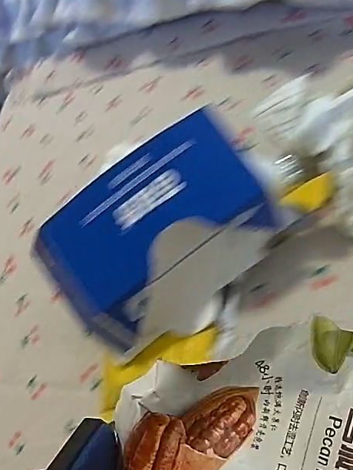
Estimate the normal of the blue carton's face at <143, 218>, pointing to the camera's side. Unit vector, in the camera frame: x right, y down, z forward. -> (-0.06, -0.09, -0.99)
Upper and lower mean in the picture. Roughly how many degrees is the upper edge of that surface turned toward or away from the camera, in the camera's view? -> 7 degrees away.
